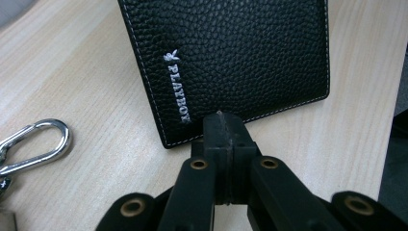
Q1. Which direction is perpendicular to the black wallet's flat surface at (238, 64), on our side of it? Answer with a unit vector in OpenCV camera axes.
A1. (0.21, 0.19, -0.96)

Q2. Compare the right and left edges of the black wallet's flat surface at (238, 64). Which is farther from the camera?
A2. The right edge.

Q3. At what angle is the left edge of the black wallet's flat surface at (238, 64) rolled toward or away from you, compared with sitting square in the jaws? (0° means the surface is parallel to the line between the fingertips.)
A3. 12 degrees toward me.

